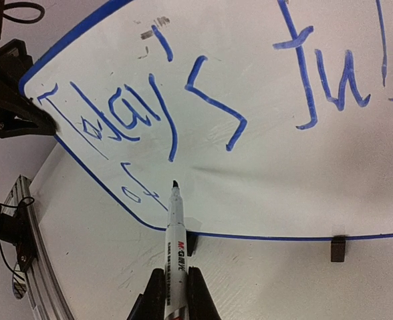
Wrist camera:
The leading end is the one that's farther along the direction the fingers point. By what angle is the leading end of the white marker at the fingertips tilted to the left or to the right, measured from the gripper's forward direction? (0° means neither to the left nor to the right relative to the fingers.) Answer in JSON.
{"direction": "none", "degrees": 0}
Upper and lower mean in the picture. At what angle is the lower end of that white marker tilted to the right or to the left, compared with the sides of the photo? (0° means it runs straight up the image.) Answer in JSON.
{"direction": "none", "degrees": 0}
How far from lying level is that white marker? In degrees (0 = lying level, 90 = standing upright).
18°
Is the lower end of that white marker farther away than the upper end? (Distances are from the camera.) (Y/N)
N
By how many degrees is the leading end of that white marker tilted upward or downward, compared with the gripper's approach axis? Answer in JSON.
{"direction": "up", "degrees": 10}
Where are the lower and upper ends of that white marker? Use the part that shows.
(176, 319) and (176, 180)
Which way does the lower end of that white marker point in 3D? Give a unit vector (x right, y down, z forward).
[0.07, 0.58, -0.81]
